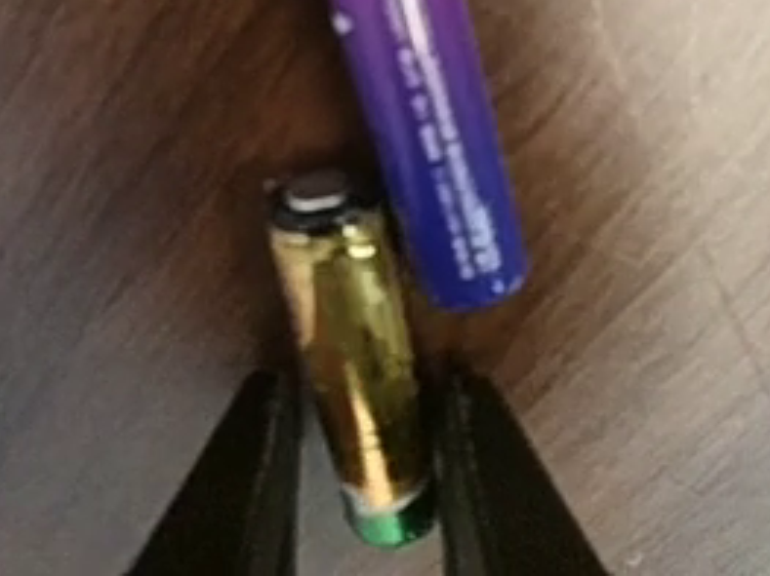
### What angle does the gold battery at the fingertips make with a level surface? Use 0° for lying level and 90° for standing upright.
1 degree

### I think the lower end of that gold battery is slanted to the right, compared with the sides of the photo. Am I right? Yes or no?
Yes

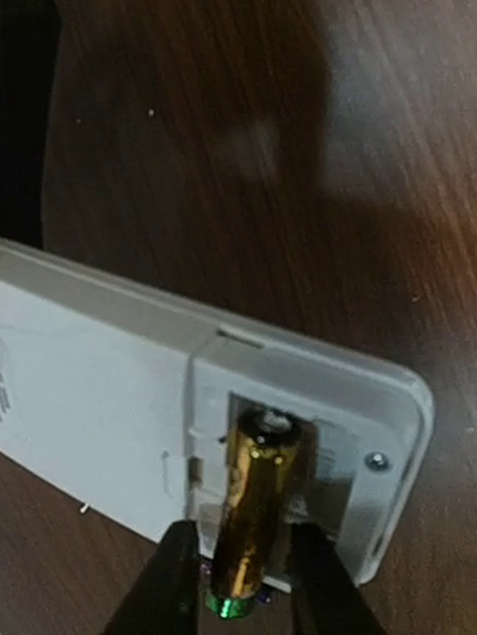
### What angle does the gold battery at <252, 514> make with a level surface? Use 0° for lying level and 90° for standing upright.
5 degrees

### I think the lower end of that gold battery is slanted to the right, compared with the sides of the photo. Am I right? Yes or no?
No

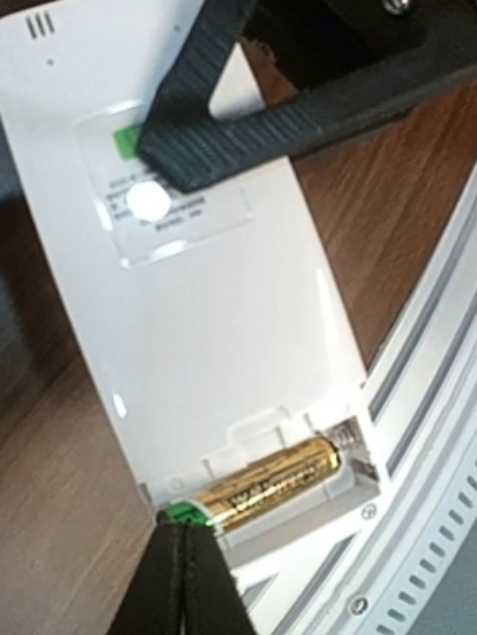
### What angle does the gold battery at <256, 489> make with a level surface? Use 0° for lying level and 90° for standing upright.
0 degrees

